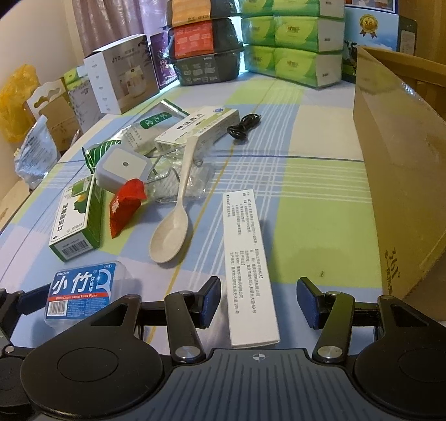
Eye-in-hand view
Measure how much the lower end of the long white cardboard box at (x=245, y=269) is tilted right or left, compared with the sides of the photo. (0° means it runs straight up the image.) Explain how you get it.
Ends: lower (x=254, y=347); upper (x=238, y=190)
Result: right by 6 degrees
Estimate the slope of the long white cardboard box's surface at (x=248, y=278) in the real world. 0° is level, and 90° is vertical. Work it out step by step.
Normal (right, down, forward): x=-0.20, y=-0.71, z=-0.68
Up: x=-0.18, y=-0.69, z=-0.70
Result: 2 degrees
